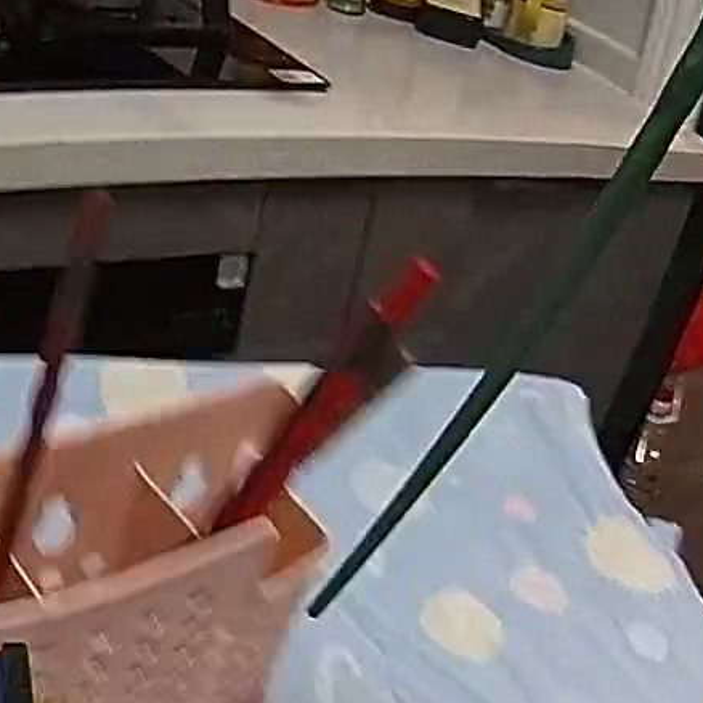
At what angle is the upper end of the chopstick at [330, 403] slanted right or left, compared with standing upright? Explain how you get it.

Ends: upper [436, 266]; lower [220, 537]
Axis, lower to upper (right, down, forward): x=0.59, y=-0.74, z=-0.31
Up: x=0.27, y=-0.81, z=-0.52
Result: Right by 20 degrees

